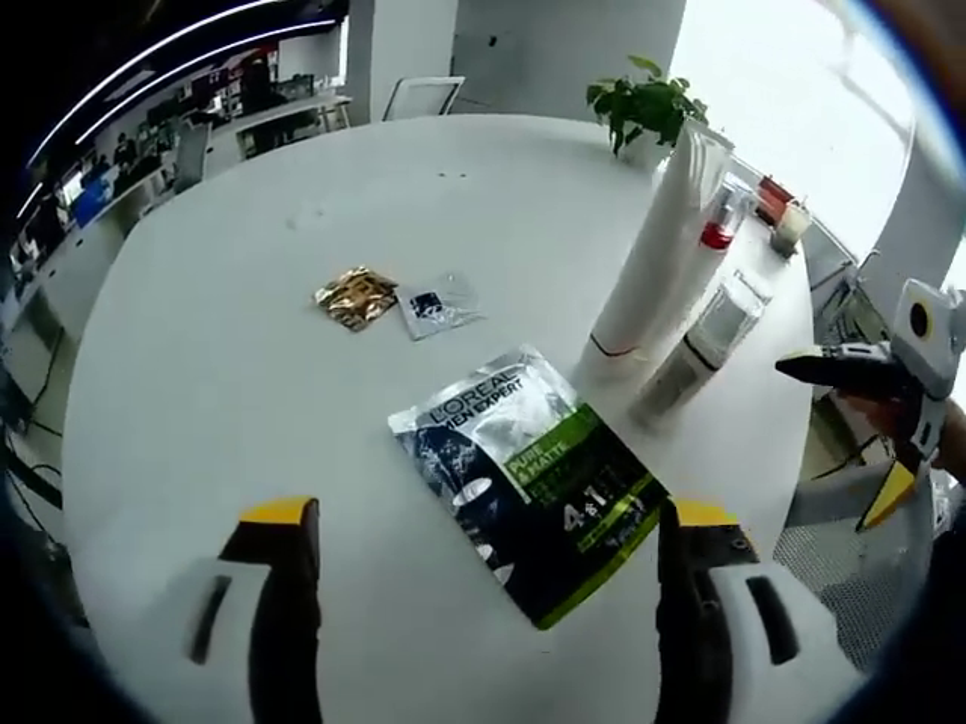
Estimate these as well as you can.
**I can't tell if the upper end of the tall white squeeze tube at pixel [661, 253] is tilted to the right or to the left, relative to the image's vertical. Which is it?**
right

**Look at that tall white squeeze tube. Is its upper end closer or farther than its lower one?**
closer

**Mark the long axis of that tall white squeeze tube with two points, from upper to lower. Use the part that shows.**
[714, 131] and [594, 372]

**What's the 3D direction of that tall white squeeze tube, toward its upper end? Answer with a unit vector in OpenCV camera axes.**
x=0.11, y=-0.61, z=-0.79

